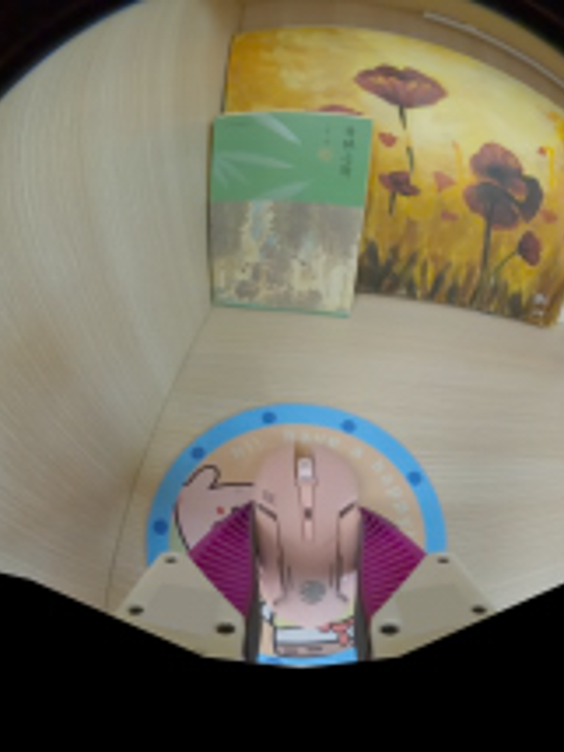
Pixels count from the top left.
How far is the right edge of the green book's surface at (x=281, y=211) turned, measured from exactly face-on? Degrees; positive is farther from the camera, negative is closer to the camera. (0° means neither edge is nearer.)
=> -10
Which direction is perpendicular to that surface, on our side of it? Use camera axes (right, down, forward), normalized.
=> (-0.17, 0.56, -0.81)
